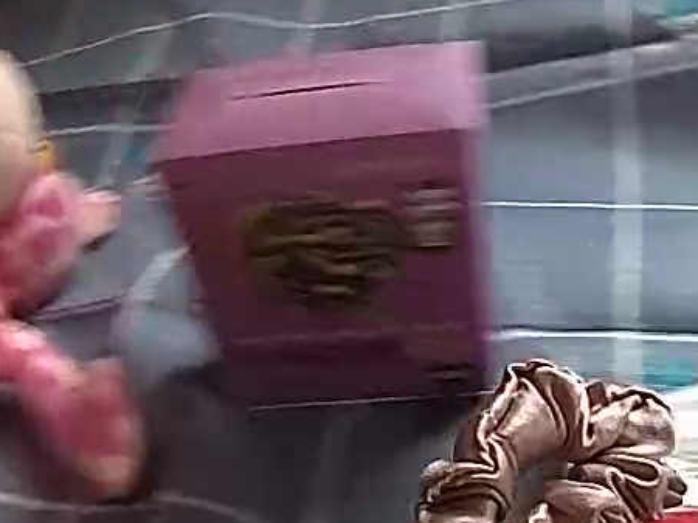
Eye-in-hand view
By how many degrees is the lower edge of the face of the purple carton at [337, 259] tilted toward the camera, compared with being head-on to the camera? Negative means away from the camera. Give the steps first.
Normal (right, down, forward): (-0.09, 0.63, -0.77)
Result: -39
